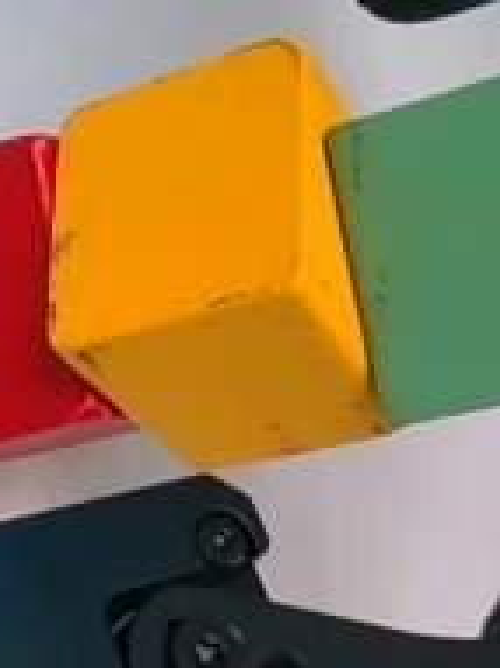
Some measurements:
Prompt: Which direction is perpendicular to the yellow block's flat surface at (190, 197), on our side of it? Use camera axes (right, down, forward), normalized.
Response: [-0.41, -0.47, -0.78]

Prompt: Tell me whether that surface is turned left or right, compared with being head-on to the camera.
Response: left

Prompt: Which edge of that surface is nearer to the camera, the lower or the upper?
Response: the lower edge

